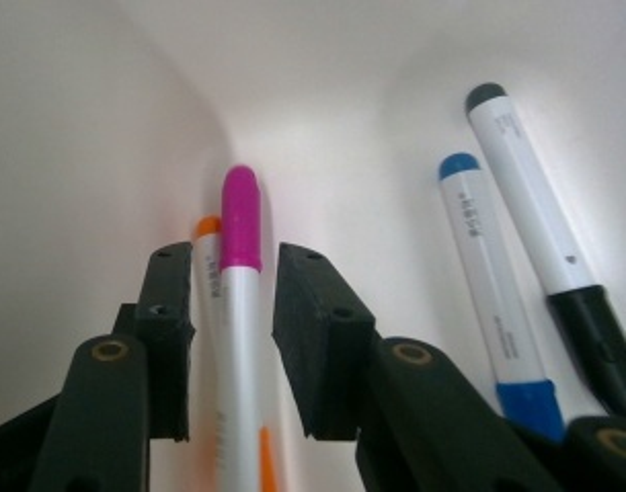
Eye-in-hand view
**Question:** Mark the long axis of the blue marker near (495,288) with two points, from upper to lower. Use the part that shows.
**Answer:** (456,154) and (539,441)

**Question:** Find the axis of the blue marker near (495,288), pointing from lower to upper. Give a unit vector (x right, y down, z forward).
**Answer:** [-0.16, -0.95, 0.25]

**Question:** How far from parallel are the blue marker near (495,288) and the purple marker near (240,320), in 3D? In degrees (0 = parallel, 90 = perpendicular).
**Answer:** 8°.

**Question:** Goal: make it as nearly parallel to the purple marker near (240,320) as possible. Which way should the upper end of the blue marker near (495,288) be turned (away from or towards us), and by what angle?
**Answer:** Turn it 7° away from us.

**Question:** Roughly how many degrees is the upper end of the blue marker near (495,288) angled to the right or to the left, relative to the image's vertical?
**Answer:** 16° to the left.

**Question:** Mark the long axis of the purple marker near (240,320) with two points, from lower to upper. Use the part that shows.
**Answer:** (239,491) and (240,166)

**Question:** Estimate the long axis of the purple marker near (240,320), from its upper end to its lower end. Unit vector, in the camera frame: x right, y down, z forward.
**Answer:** [0.05, 0.94, -0.33]

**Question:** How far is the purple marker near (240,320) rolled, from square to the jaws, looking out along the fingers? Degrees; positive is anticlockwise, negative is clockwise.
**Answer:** -3

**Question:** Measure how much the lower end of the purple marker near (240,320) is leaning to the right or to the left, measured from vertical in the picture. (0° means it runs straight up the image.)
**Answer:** 0°.

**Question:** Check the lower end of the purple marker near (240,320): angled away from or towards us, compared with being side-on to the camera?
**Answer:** Towards us.

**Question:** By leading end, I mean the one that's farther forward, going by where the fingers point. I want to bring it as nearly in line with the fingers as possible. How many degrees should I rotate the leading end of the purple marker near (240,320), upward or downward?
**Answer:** Turn it 53° downward.

